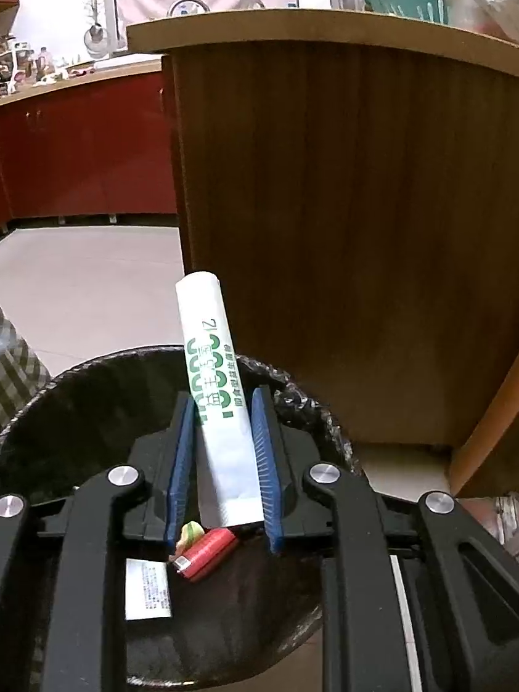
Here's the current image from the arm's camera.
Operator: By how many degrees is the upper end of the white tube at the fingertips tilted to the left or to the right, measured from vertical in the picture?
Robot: 11° left
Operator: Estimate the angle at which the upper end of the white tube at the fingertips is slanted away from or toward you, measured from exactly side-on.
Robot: 27° away
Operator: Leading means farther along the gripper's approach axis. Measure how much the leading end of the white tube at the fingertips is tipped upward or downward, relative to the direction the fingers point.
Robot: 38° up
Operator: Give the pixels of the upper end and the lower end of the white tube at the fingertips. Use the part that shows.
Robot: [197, 271] and [245, 523]
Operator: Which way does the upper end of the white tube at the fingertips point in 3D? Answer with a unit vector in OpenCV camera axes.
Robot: [-0.22, -0.84, 0.50]
